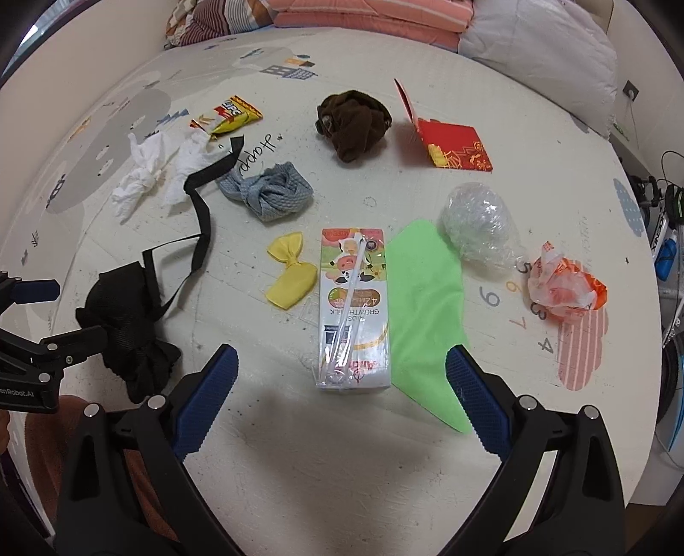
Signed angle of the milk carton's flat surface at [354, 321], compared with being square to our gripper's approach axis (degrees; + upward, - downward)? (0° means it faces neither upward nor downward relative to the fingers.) 35
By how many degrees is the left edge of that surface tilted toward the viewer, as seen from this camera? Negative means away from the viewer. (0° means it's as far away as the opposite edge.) 4
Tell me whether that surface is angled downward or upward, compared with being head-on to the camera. Upward.
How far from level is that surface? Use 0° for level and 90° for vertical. 1°.
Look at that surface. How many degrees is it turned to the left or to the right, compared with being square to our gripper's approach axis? To the right by 1°.
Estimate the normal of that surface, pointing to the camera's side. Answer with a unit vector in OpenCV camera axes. (0.02, -0.34, -0.94)
